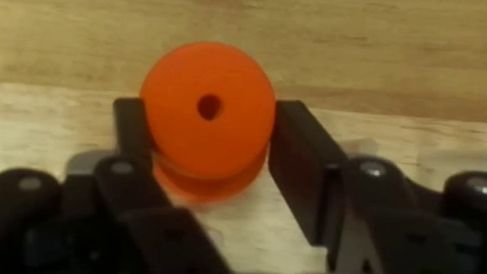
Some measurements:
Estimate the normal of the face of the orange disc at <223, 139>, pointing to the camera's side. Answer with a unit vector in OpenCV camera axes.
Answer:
[0.11, -0.05, -0.99]
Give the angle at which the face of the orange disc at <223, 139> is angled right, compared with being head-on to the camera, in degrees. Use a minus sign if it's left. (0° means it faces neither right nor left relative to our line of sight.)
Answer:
5
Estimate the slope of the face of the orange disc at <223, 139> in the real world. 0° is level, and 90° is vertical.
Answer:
11°
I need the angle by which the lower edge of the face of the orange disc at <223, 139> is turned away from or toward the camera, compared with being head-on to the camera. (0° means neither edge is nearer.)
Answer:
3° toward
